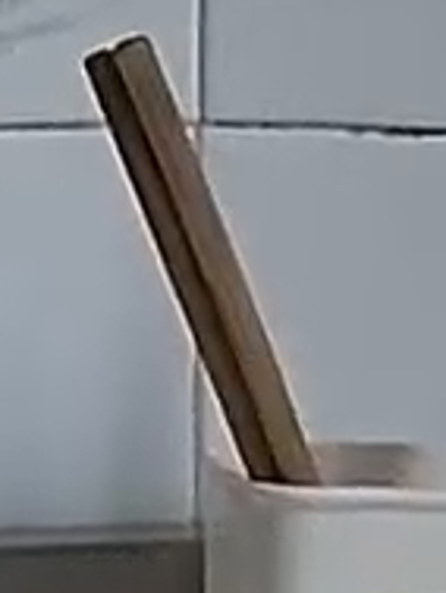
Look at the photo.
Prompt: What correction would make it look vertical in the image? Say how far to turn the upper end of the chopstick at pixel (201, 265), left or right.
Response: Turn it right by 21°

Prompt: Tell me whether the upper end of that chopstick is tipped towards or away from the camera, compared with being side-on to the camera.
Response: Towards the camera

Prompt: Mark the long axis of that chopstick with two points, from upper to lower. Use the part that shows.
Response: (112, 43) and (287, 491)

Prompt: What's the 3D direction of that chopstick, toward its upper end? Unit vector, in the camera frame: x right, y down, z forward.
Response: [-0.33, -0.90, -0.27]

